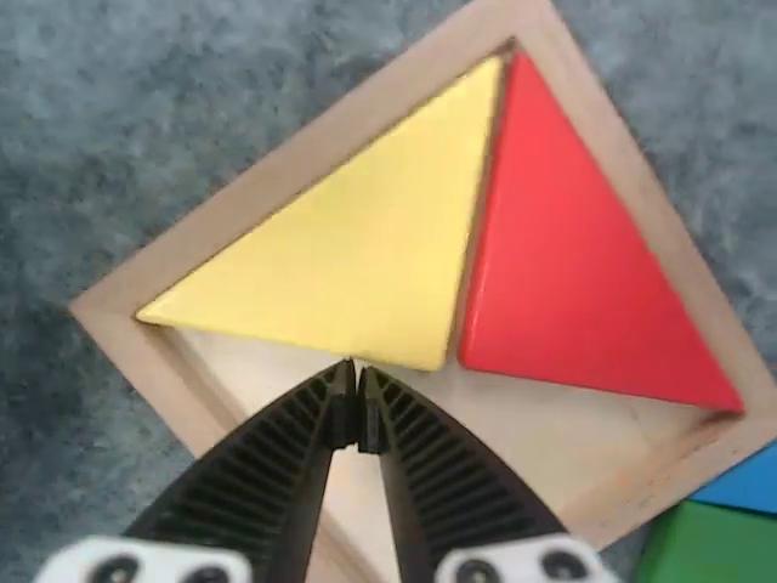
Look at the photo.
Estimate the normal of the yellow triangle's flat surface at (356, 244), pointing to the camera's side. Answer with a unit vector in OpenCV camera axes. x=0.04, y=0.18, z=-0.98
